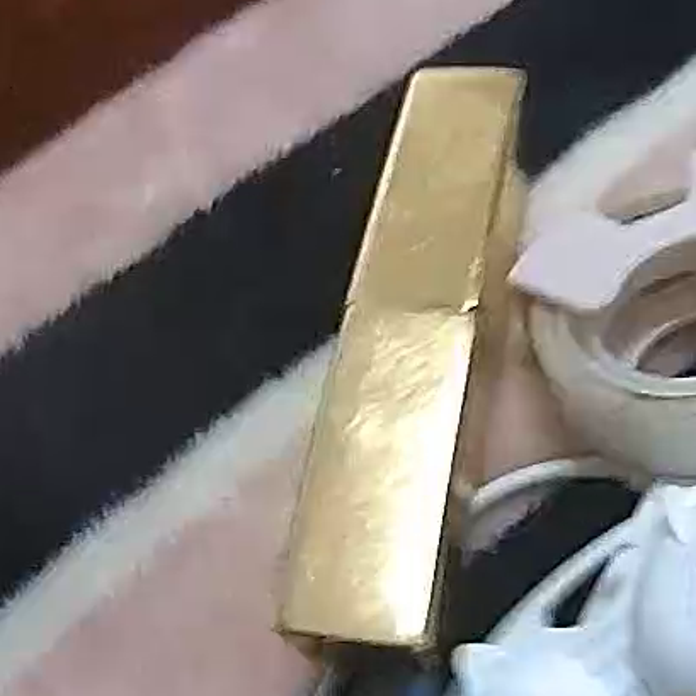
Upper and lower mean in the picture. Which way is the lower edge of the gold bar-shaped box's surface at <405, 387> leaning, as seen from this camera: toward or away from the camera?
Toward
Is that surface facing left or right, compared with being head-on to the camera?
Left
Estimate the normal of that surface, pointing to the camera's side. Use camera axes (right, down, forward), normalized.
[-0.23, -0.50, -0.84]
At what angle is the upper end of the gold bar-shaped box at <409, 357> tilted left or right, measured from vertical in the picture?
12° right
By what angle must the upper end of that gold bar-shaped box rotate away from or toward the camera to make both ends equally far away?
Turn it 31° toward the camera
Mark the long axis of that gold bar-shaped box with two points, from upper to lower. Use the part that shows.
<479, 63> and <351, 654>
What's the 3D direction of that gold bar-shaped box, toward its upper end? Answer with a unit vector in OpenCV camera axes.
[0.21, -0.86, 0.47]
